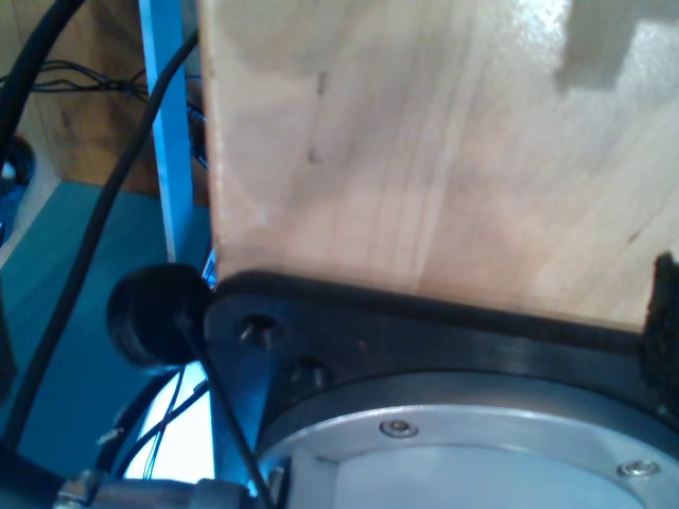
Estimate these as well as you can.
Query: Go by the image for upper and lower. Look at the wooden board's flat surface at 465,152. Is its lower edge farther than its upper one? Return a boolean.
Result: true
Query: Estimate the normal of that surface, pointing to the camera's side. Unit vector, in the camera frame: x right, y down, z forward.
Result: [-0.11, 0.70, -0.71]
